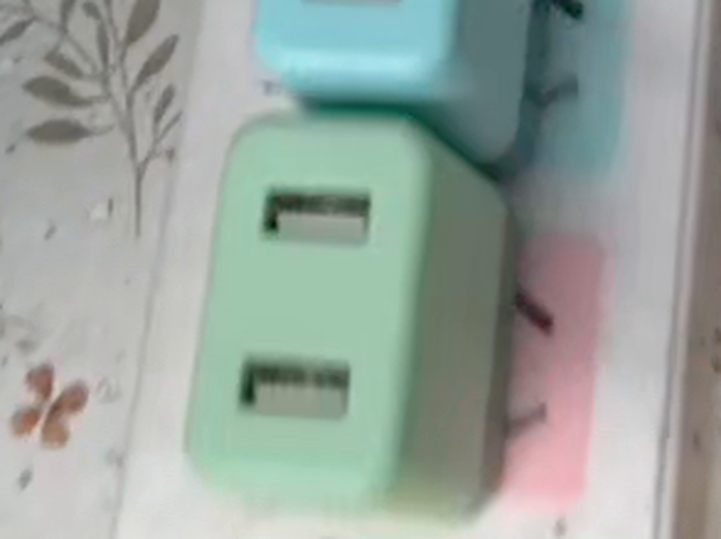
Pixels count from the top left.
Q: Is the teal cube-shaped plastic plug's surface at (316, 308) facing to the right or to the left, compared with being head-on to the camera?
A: Left.
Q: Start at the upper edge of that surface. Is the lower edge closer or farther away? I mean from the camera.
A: Closer.
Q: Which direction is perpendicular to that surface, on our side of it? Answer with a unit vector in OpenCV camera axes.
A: x=-0.28, y=-0.18, z=-0.94
